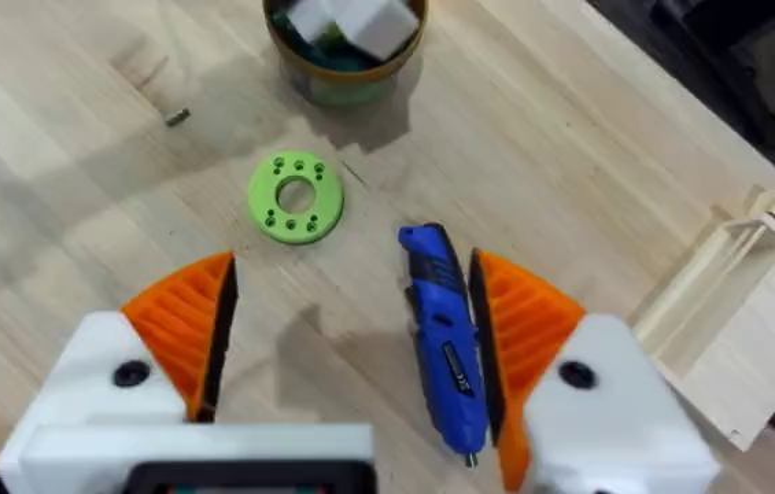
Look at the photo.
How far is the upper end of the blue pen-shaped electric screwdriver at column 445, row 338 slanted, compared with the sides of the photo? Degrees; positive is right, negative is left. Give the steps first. Ends: upper column 426, row 222; lower column 466, row 466
Result: -9
